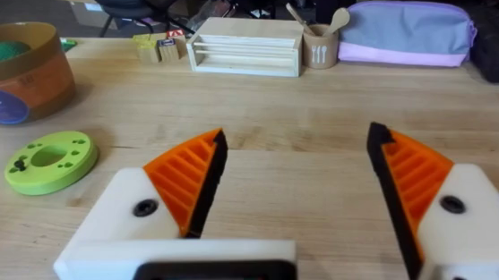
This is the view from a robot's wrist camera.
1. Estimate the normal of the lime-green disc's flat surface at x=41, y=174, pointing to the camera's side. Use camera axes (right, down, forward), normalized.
(-0.02, -0.71, -0.70)
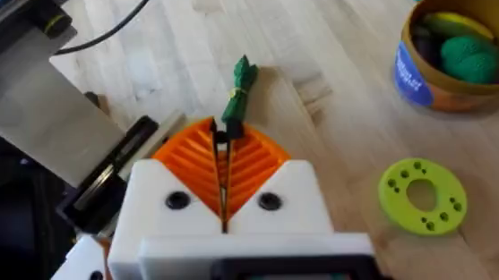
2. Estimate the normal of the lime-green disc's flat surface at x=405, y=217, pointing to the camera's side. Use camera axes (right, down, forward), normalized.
(-0.04, -0.35, -0.94)
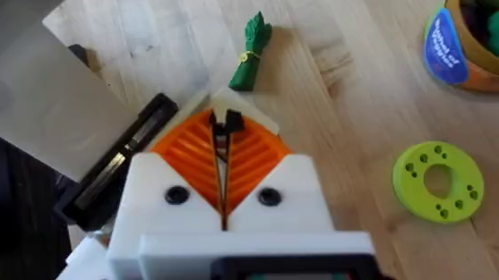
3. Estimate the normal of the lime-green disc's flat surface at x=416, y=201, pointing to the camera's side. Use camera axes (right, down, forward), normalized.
(0.02, -0.20, -0.98)
